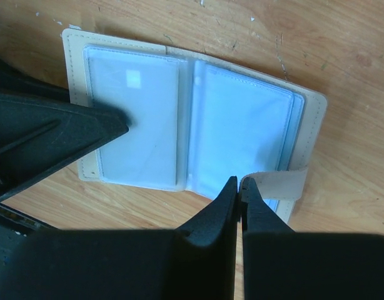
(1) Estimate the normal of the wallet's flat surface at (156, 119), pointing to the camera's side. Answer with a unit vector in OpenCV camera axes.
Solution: (-0.28, 0.48, -0.83)
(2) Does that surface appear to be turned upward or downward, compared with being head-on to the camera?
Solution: down
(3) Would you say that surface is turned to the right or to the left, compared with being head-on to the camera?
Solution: left
